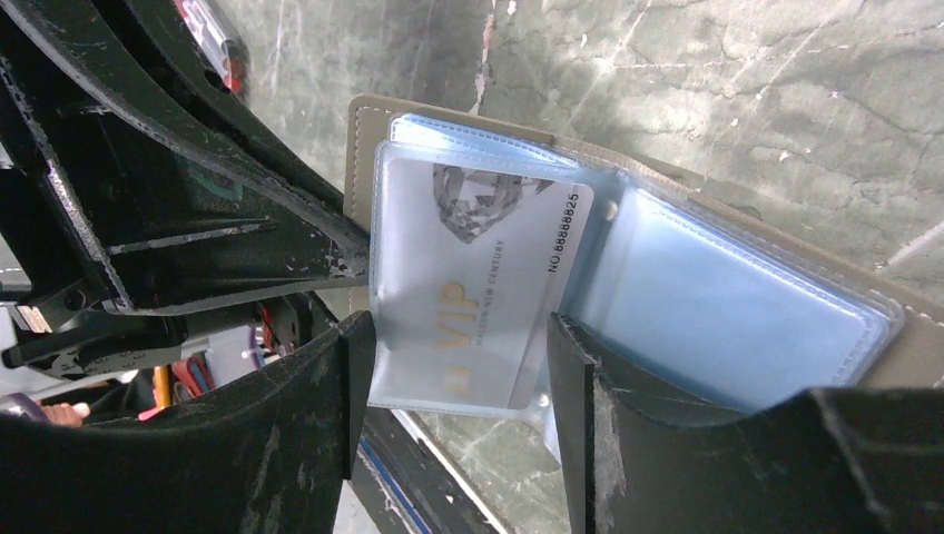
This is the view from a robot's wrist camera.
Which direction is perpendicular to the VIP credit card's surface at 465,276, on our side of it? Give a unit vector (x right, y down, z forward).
[-0.05, 0.47, -0.88]

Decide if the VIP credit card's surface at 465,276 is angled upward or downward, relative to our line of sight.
Down.

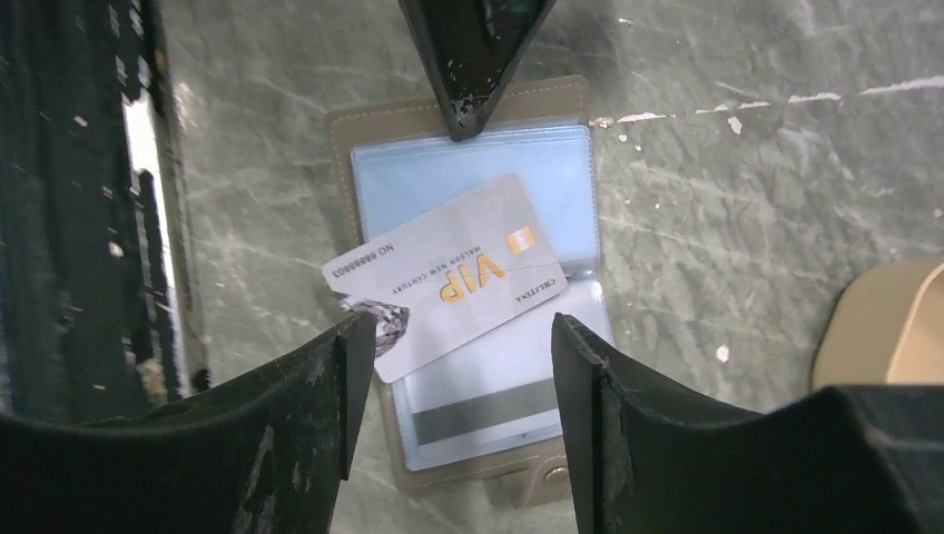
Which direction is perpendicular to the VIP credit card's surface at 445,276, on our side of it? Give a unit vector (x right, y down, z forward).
[0.14, 0.13, -0.98]

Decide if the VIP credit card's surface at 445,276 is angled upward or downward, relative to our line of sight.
Down.

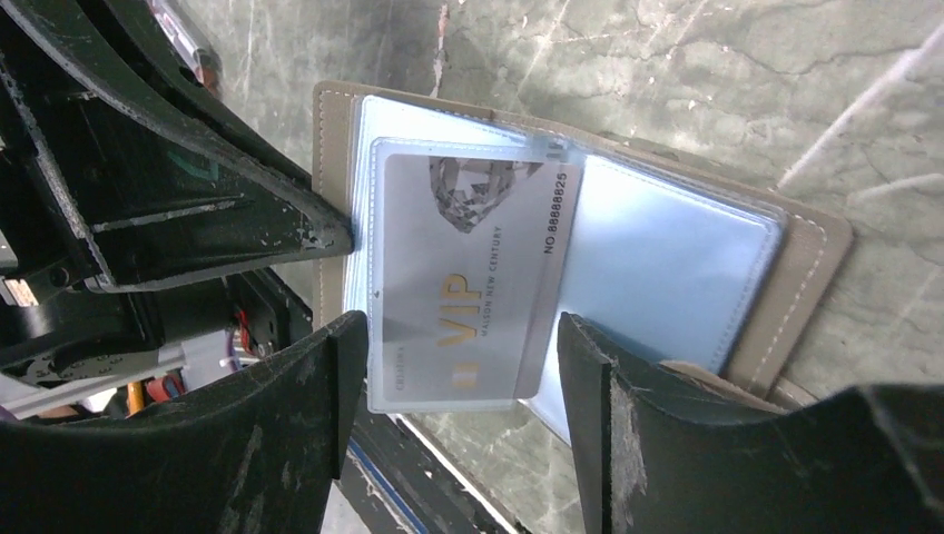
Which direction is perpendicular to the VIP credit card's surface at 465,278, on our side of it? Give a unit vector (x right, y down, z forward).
[0.16, 0.44, -0.88]

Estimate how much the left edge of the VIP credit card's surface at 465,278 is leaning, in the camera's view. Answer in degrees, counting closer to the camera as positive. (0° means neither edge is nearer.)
10

